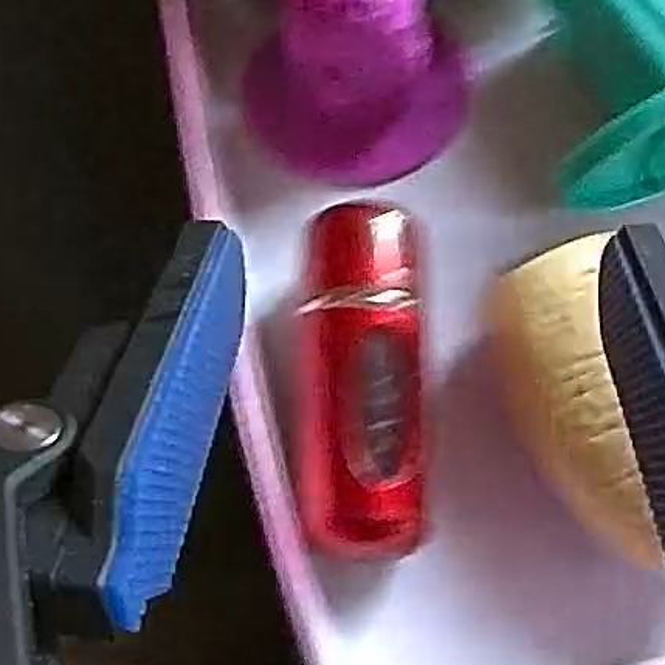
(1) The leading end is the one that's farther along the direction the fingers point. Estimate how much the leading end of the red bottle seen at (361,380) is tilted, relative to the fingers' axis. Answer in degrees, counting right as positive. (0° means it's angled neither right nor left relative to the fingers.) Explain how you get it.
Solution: Ends: upper (361,202); lower (363,557)
Axis, lower to upper (right, down, forward): x=0.02, y=-0.94, z=0.35
Fingers: x=0.07, y=-0.58, z=0.81
Result: -2
